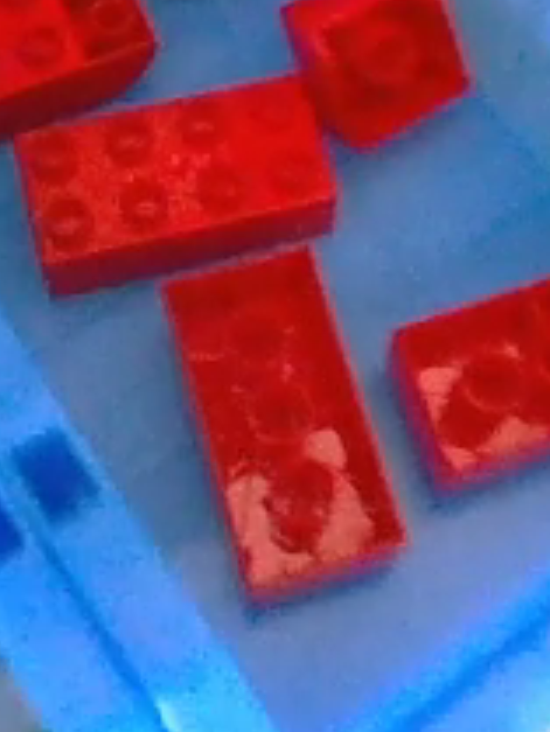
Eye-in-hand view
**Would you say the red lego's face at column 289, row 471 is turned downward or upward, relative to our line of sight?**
upward

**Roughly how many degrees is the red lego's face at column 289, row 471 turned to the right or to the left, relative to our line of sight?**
to the right by 6°

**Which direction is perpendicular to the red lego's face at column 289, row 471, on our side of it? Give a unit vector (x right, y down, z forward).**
[0.09, -0.29, -0.95]

